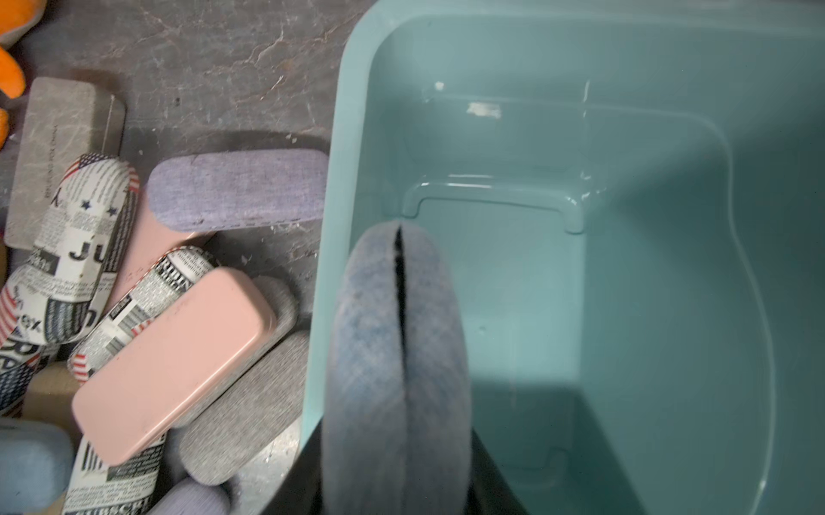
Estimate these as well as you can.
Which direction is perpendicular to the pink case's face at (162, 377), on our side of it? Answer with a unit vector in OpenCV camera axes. (0.00, -0.13, -0.99)
